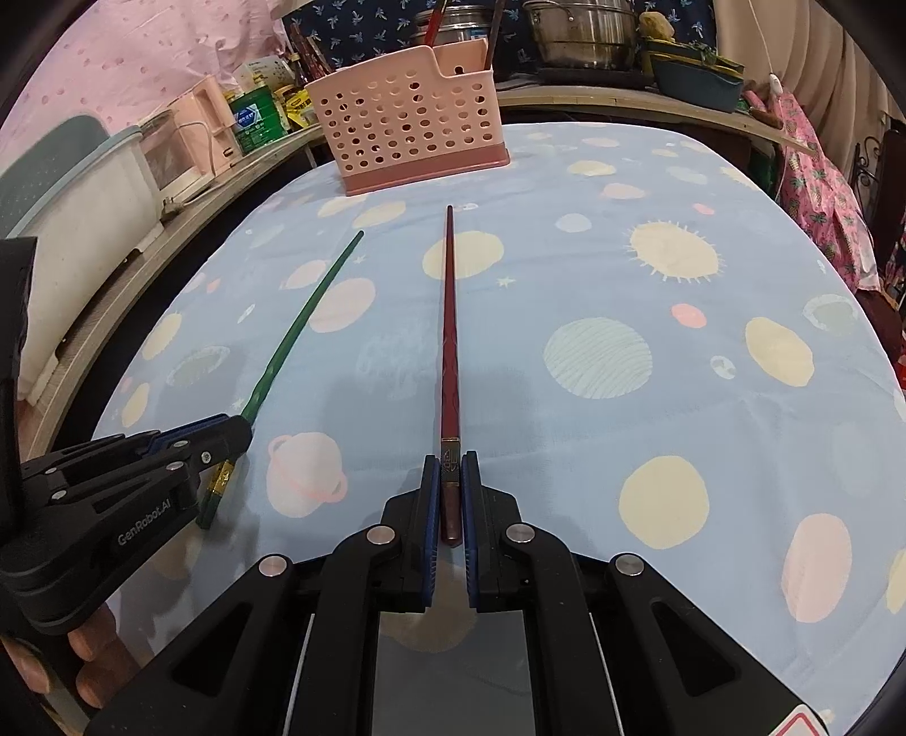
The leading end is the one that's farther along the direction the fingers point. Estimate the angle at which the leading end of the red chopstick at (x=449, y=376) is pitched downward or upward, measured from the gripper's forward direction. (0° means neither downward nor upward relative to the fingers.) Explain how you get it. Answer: Ends: upper (x=448, y=206); lower (x=451, y=546)
Axis, lower to upper (right, down, forward): x=-0.01, y=-0.76, z=0.65
Fingers: x=0.00, y=-0.22, z=0.98
Result: 37 degrees up
